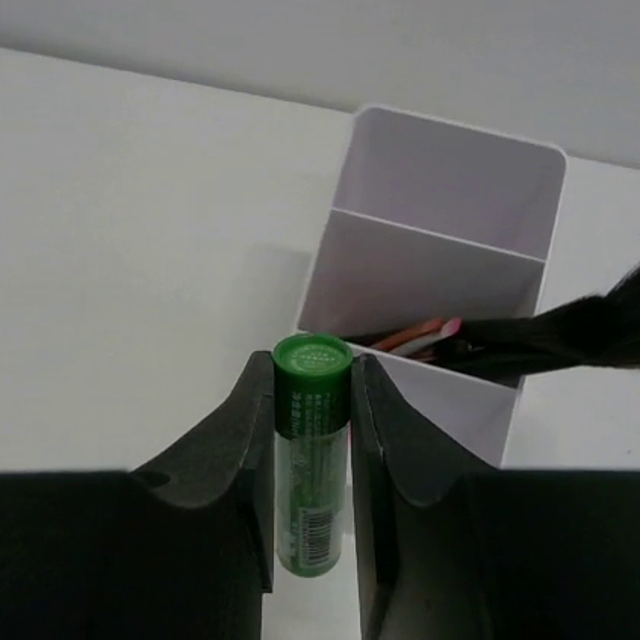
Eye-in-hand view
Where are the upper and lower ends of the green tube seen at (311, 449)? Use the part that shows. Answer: (314, 333) and (309, 577)
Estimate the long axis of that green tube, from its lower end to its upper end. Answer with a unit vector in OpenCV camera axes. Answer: x=0.02, y=-0.88, z=-0.47
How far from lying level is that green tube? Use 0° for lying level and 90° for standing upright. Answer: 61°.
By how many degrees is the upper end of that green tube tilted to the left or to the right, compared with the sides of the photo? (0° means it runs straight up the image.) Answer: Right by 1°.
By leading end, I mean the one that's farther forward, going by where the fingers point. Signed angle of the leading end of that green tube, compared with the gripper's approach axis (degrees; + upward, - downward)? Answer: 65
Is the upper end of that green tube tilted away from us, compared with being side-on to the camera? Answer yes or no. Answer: No.
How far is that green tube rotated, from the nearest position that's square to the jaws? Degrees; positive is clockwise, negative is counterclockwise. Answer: 2
